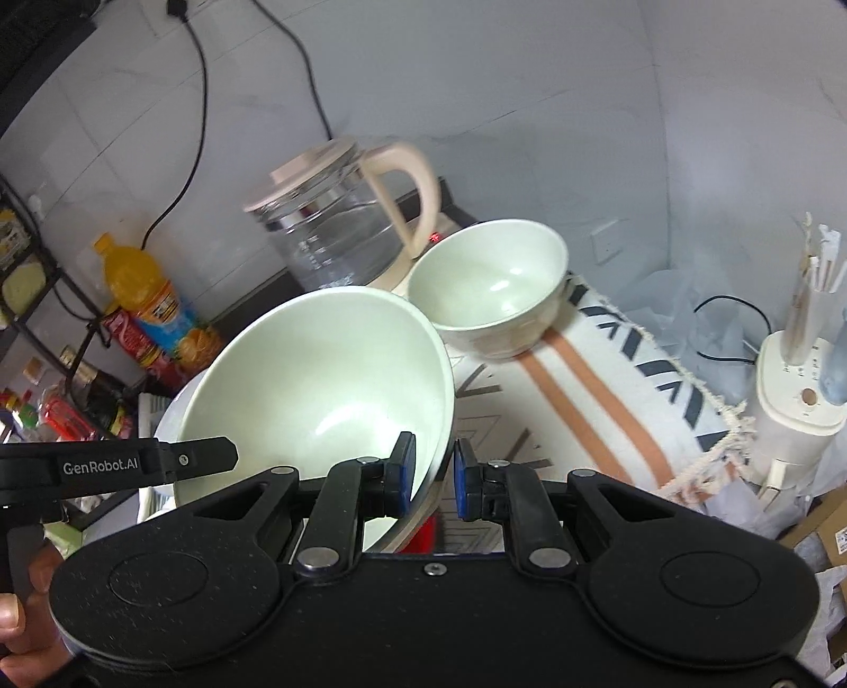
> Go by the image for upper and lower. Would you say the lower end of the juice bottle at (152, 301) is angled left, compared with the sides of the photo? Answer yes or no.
no
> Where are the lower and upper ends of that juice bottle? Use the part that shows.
(208, 365) and (102, 234)
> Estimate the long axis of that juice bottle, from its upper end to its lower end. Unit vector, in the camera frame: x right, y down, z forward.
[0.42, 0.70, 0.58]
